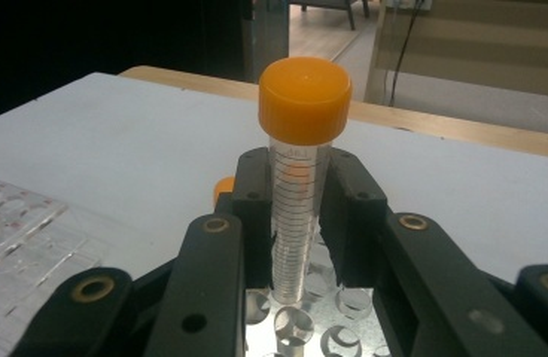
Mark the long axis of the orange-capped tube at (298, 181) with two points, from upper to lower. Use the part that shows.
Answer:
(310, 58) and (285, 304)
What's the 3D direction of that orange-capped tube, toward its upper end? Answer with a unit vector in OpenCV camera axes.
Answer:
[0.01, -0.67, -0.74]
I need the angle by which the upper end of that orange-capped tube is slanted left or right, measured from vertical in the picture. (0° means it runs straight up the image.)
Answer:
6° right
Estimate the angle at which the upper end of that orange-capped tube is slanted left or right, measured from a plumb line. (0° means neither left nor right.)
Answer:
2° right
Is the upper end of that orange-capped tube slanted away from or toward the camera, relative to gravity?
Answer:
Toward
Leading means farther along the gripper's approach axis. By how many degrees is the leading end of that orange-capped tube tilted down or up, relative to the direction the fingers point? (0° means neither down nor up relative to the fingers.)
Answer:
59° down
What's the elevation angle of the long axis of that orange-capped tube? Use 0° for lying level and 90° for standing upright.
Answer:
81°
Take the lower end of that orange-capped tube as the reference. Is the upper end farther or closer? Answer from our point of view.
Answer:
Closer
